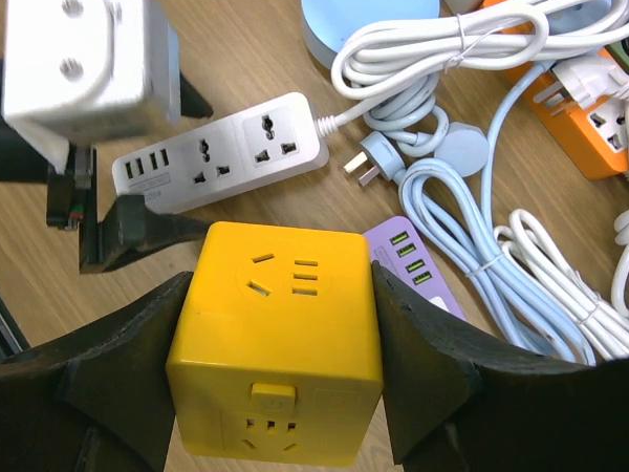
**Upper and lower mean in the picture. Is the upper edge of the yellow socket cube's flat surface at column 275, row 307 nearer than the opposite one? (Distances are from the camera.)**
nope

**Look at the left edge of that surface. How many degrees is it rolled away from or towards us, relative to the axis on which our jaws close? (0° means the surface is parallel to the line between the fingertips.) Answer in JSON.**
{"direction": "towards", "degrees": 5}

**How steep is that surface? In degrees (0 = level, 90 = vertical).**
46°

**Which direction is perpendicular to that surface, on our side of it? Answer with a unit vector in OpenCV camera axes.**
x=0.10, y=-0.73, z=-0.68

